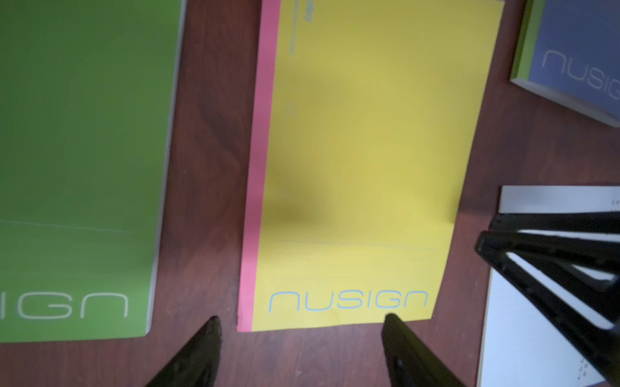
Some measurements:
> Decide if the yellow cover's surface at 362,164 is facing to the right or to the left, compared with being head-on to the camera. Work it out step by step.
Normal (right, down, forward): x=0.25, y=0.12, z=-0.96
Result: to the right
